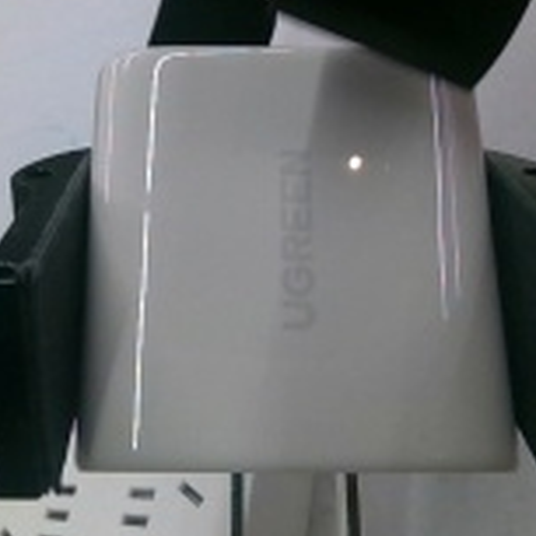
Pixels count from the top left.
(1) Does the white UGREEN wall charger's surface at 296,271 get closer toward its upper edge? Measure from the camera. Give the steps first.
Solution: Normal (right, down, forward): x=0.01, y=-0.26, z=-0.97
Result: No.
